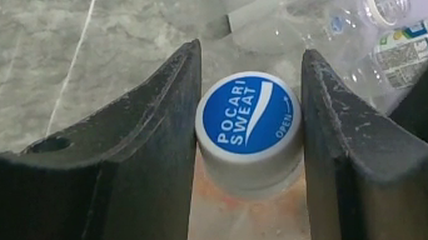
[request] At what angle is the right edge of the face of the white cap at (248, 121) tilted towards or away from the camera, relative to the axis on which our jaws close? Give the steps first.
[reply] Normal (right, down, forward): x=-0.11, y=-0.57, z=-0.81
Line between the fingertips: x=0.99, y=0.03, z=-0.12
Result: Towards the camera by 1 deg
